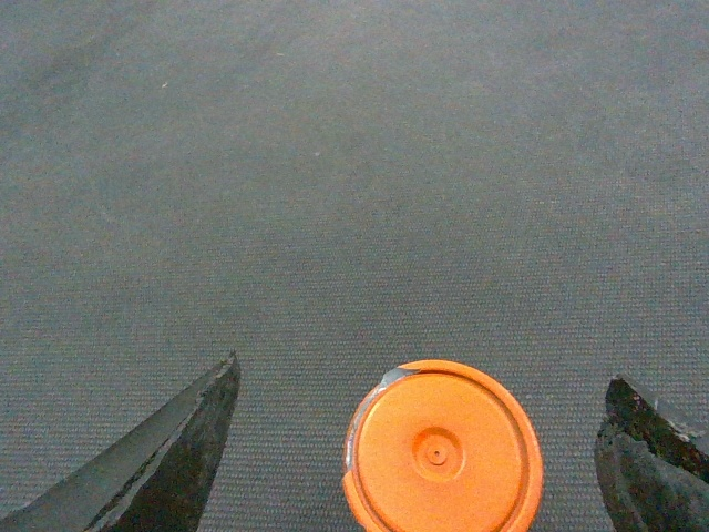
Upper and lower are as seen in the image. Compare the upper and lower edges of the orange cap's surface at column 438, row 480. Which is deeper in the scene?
upper

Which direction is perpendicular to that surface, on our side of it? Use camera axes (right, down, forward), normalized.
[-0.11, -0.56, -0.82]

